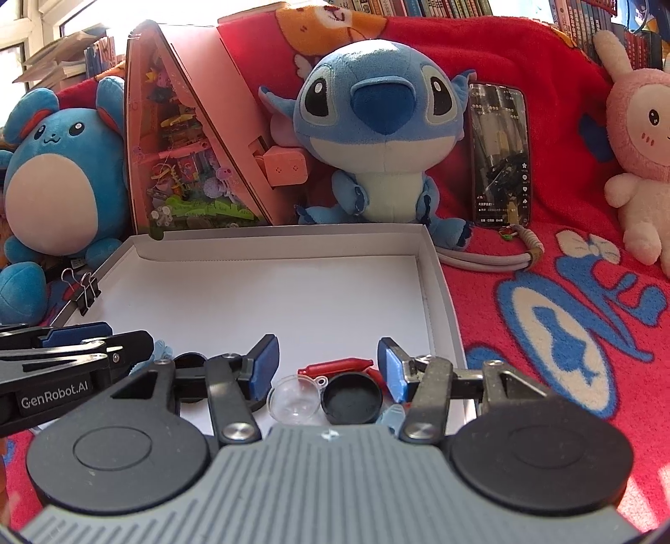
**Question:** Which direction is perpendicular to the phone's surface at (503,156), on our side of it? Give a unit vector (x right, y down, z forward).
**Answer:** [-0.05, 0.28, -0.96]

